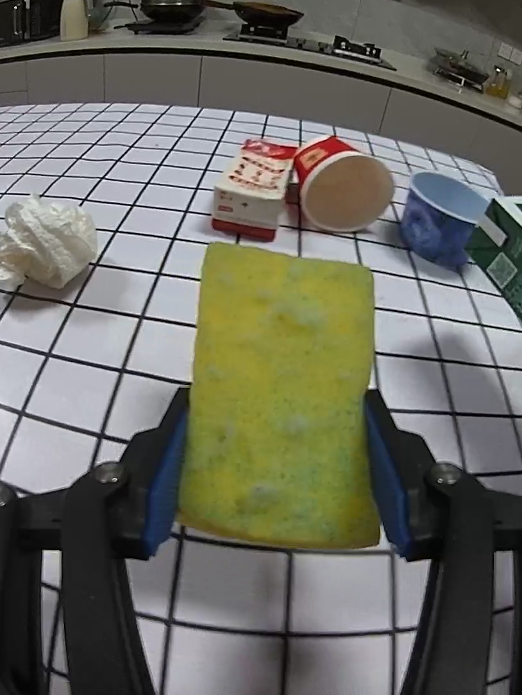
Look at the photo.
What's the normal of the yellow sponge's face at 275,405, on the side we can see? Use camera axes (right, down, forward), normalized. [0.12, -0.45, -0.89]
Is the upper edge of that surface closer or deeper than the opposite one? deeper
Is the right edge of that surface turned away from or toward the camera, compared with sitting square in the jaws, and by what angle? away by 8°
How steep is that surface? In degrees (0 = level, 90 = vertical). 12°
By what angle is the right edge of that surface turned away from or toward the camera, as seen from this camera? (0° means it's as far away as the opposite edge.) away by 9°
